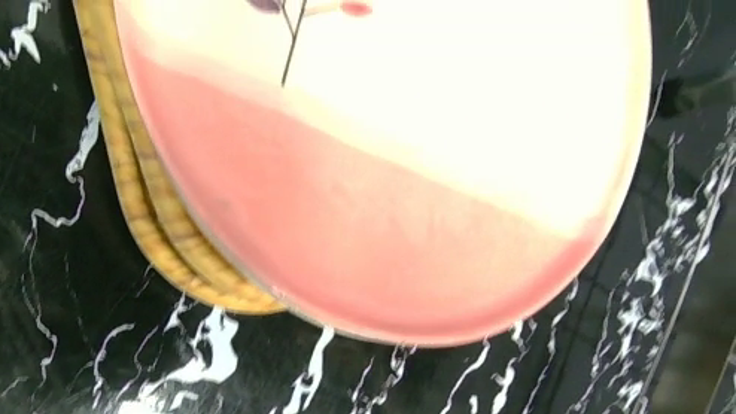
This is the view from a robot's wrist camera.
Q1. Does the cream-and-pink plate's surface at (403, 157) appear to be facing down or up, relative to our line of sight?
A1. Up

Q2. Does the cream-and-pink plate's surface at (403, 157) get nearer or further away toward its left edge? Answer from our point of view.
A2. Nearer

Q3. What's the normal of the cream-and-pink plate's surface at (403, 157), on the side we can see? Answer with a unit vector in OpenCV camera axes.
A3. x=0.50, y=-0.17, z=-0.85

